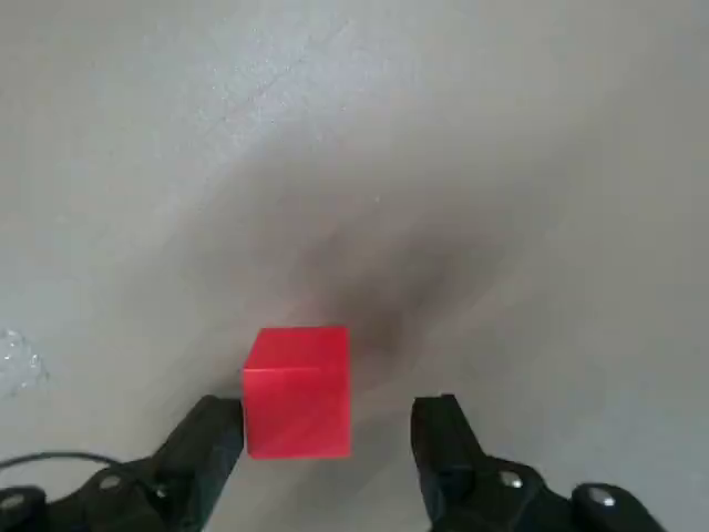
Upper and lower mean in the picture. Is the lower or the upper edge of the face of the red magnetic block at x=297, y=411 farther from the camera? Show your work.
Normal (right, down, forward): [0.05, 0.20, -0.98]
Result: Lower.

